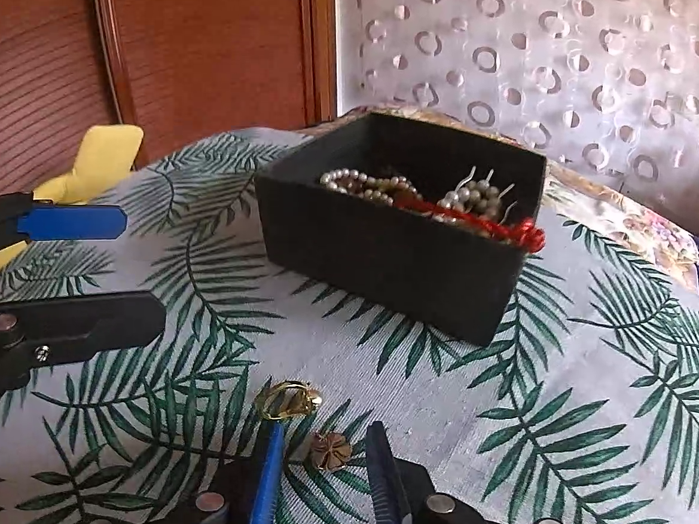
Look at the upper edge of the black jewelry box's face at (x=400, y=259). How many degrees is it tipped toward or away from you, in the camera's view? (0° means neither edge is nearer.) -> 36 degrees toward.
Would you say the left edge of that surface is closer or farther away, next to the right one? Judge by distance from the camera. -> Farther away.
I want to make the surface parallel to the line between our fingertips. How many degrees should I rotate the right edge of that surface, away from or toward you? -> Turn it 32 degrees away from me.
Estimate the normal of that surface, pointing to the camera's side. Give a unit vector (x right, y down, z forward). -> [-0.49, 0.55, -0.67]
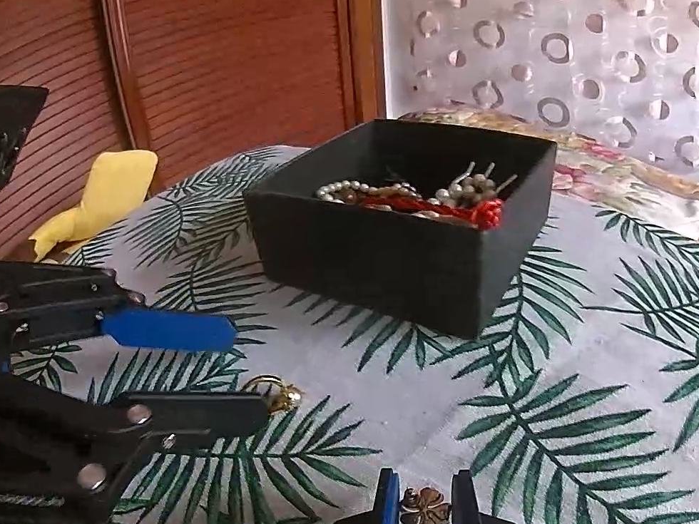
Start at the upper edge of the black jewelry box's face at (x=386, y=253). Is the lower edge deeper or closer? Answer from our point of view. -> Deeper.
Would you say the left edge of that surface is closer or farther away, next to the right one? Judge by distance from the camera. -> Farther away.
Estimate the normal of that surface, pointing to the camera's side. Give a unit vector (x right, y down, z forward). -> [-0.55, 0.53, -0.65]
